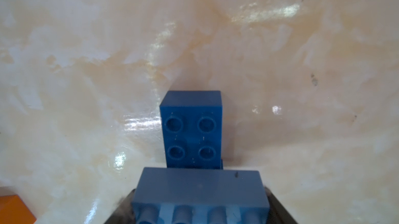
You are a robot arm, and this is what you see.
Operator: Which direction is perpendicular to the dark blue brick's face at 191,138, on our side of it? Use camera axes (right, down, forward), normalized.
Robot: [-0.05, 0.40, -0.91]
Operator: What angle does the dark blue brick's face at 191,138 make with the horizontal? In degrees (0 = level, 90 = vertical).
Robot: 3°
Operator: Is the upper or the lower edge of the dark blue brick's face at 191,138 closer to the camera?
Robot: Upper
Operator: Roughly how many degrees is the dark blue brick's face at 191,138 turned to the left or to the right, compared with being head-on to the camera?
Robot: Left by 6°
